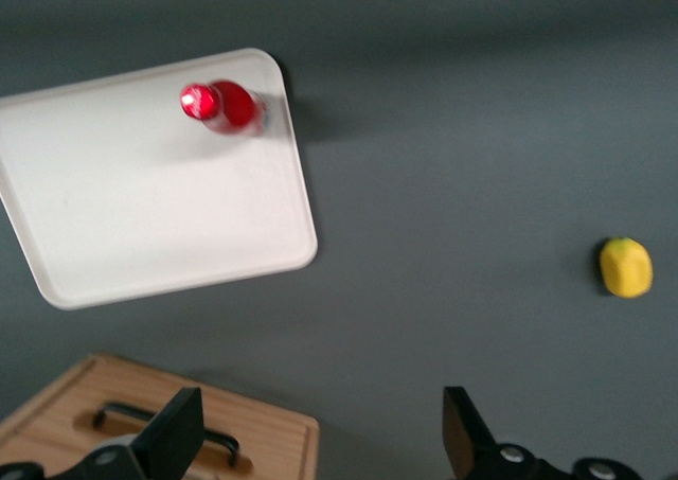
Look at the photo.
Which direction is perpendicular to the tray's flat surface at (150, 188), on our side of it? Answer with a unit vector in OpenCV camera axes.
(-0.01, 0.24, -0.97)

